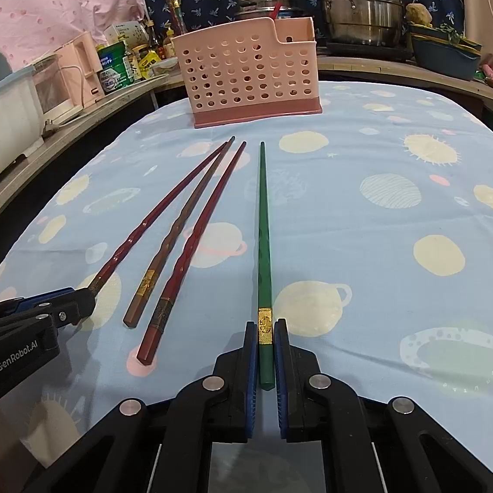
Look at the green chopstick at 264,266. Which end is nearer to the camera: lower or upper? lower
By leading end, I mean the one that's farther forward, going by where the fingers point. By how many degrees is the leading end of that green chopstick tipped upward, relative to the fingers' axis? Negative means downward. 33
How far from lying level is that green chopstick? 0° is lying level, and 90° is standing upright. 2°
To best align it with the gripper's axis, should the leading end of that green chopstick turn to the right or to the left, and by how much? turn it 1° right
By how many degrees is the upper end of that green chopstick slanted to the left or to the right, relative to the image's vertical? 1° left
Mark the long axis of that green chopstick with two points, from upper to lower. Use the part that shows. 262,142 and 266,390
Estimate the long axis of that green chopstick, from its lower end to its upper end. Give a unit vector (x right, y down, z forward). x=0.03, y=-0.69, z=0.72
